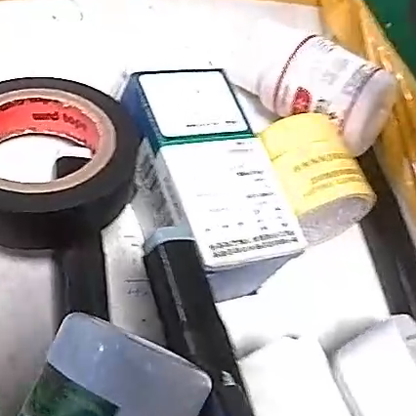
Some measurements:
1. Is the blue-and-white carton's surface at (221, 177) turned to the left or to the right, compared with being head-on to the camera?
To the right
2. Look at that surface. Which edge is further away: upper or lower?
The upper edge
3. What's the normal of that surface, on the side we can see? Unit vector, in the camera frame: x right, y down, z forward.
[0.37, -0.49, -0.79]
